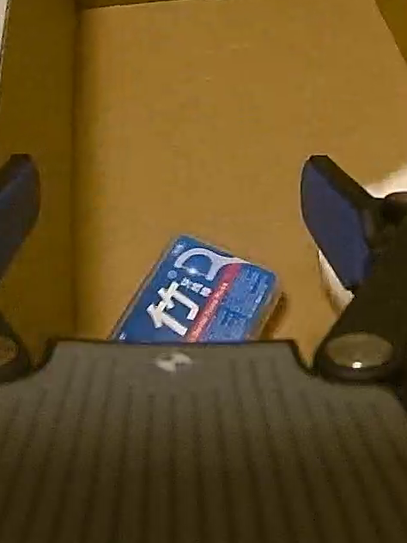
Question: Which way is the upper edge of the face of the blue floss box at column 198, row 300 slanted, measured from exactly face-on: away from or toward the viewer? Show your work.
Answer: Normal (right, down, forward): (0.00, -0.44, -0.90)
Result: Away from the viewer

